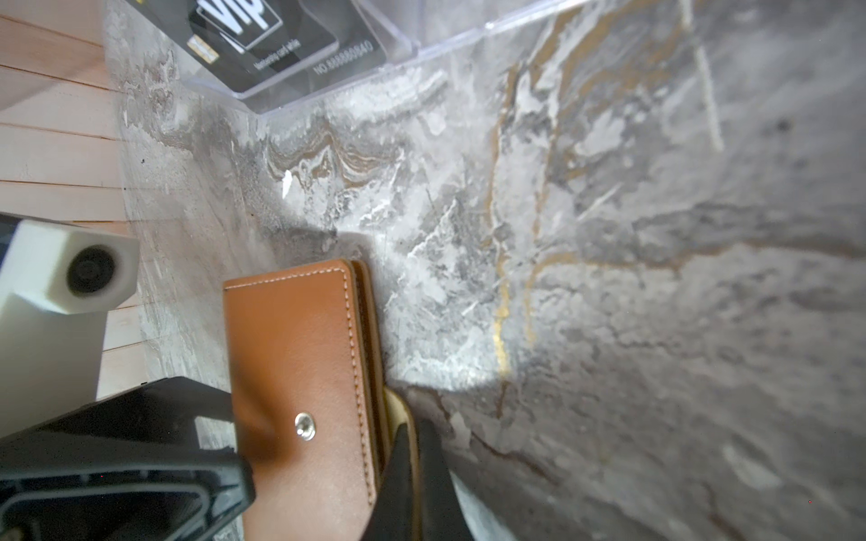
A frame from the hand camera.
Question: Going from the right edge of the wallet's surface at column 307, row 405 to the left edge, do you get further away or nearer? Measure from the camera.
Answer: further away

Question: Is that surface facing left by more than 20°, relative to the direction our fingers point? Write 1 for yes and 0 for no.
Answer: 1

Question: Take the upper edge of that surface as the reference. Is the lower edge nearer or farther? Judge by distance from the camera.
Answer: farther

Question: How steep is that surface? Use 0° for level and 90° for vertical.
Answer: 13°

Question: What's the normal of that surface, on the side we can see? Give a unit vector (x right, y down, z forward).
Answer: (-0.40, 0.09, -0.91)

